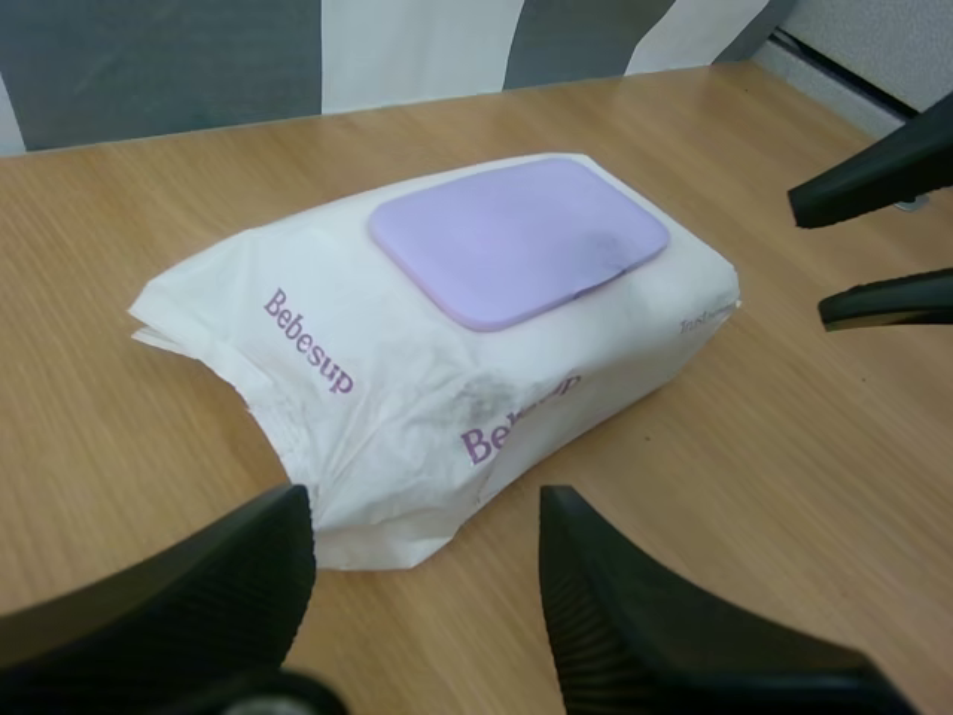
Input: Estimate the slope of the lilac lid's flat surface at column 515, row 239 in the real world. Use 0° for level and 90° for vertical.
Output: 6°.
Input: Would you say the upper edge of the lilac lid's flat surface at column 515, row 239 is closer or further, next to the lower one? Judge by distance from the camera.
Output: Further.
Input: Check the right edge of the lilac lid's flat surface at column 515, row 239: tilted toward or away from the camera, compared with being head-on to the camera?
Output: Away.
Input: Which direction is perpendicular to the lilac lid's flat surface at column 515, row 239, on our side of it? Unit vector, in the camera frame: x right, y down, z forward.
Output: x=0.29, y=-0.53, z=-0.79
